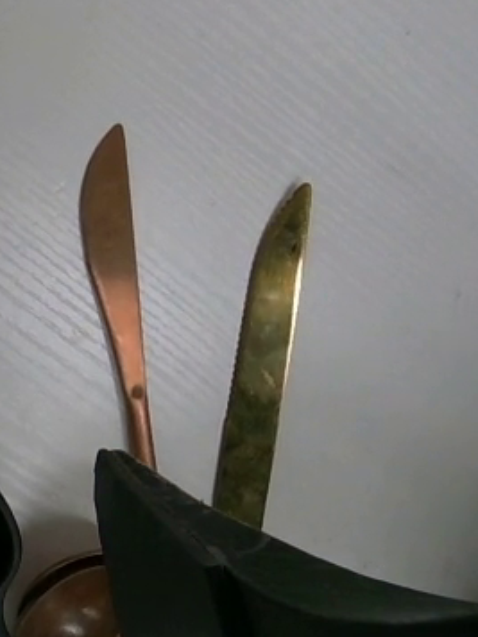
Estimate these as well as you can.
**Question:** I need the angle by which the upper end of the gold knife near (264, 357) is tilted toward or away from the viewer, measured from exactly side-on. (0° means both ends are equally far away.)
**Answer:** Toward by 4 degrees

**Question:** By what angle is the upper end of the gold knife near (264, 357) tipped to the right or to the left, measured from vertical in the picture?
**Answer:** Right by 10 degrees

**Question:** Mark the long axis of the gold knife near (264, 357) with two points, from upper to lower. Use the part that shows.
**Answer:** (294, 184) and (233, 522)

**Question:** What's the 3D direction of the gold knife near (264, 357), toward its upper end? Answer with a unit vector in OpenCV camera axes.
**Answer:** x=0.15, y=-0.99, z=-0.01

